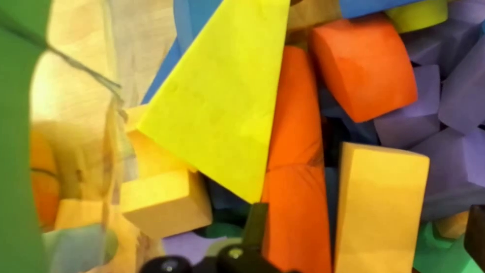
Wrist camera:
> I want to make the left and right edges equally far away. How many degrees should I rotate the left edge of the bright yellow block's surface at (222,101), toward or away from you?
turn it away from me by 13°
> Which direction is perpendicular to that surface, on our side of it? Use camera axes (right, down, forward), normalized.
x=0.28, y=0.07, z=-0.96
